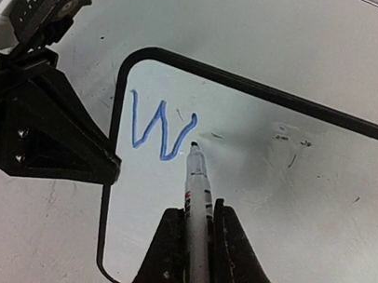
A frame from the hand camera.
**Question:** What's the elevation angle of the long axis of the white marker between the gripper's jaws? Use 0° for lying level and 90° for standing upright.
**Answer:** 43 deg

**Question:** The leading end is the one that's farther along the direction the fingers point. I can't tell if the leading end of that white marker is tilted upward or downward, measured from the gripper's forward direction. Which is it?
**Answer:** downward

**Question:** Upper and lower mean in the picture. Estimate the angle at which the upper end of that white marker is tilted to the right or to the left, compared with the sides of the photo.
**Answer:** 1 deg to the left

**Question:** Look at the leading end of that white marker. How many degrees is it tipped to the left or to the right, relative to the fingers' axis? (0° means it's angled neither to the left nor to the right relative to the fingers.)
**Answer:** 0 deg

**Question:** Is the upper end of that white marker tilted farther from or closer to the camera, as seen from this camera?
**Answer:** farther from the camera

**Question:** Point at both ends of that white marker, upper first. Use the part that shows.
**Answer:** 196,141 and 199,282

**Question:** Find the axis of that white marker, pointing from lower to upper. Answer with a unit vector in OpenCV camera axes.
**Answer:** x=0.02, y=-0.33, z=0.94

